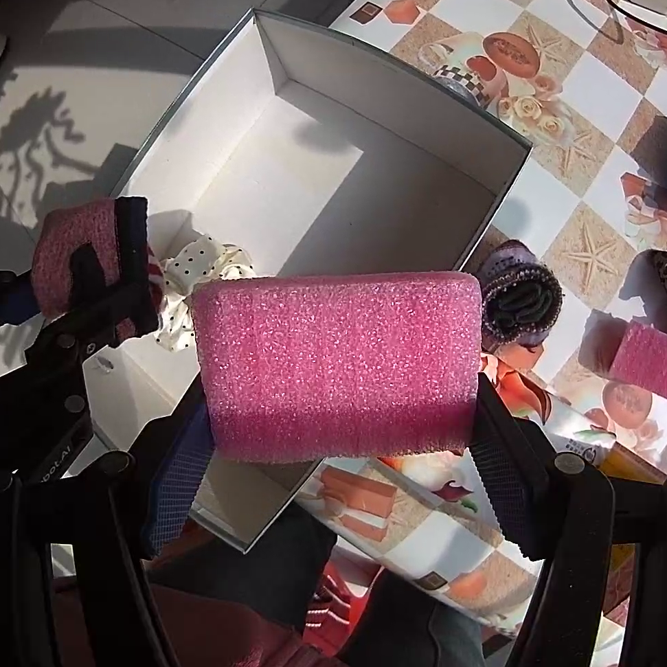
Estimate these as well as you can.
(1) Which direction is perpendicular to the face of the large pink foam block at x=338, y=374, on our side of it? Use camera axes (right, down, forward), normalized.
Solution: x=-0.03, y=0.24, z=-0.97
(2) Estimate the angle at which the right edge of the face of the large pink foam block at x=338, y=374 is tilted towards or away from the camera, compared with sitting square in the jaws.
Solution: towards by 1 degree
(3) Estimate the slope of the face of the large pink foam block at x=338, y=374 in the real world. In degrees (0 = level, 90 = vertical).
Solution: 14 degrees
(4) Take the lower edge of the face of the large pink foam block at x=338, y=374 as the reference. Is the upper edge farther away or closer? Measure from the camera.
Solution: closer
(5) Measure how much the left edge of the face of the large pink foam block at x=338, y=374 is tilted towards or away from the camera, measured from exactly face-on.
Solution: away by 1 degree
